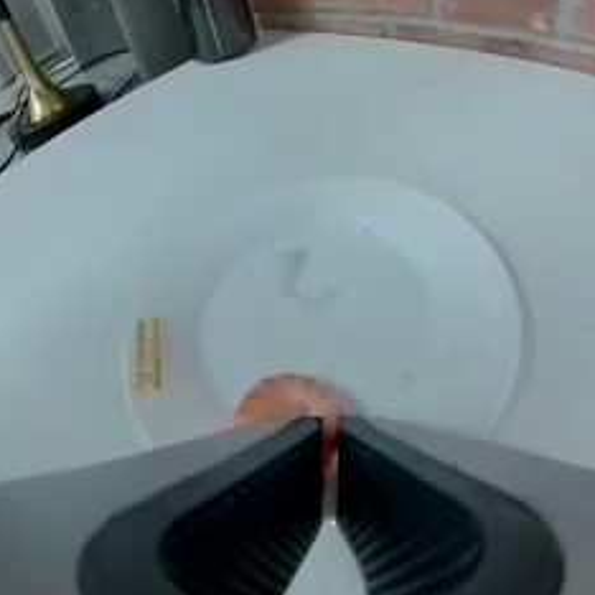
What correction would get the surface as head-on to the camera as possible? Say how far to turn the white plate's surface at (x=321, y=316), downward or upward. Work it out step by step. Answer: Normal (right, down, forward): x=-0.21, y=-0.53, z=-0.82
Result: Turn it downward by 30°
